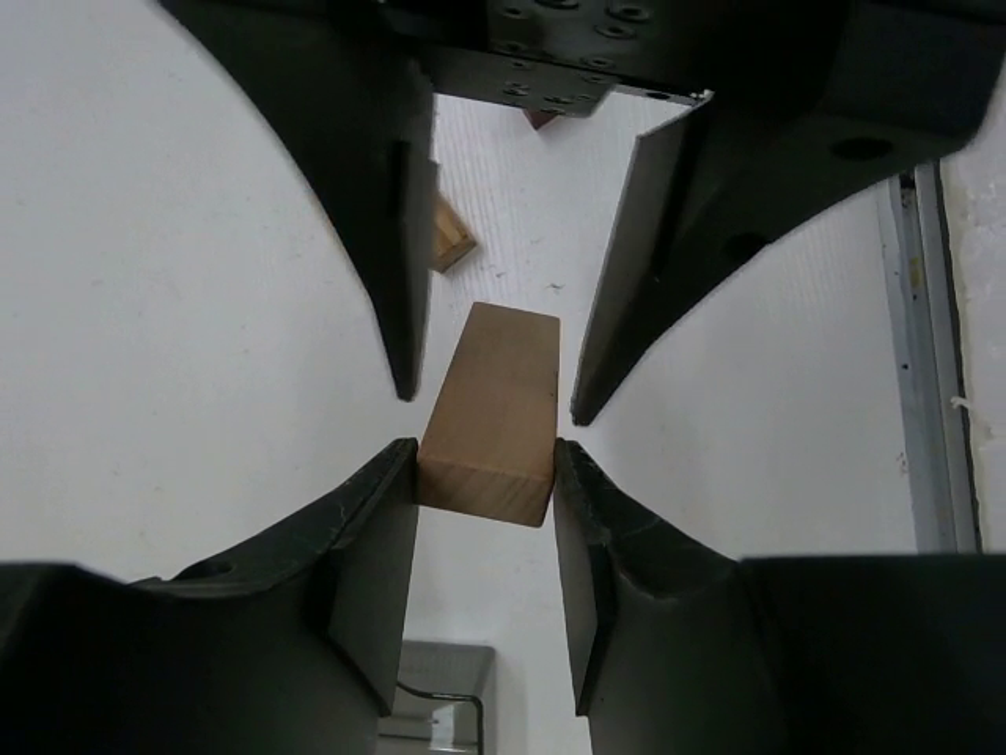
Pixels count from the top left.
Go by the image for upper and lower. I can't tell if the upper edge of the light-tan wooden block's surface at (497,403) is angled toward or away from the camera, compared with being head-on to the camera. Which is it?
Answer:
Away
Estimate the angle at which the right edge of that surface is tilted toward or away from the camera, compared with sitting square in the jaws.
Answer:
8 degrees away
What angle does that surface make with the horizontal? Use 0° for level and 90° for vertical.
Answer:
65 degrees
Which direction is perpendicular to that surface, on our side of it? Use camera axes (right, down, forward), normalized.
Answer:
(0.12, -0.86, -0.50)
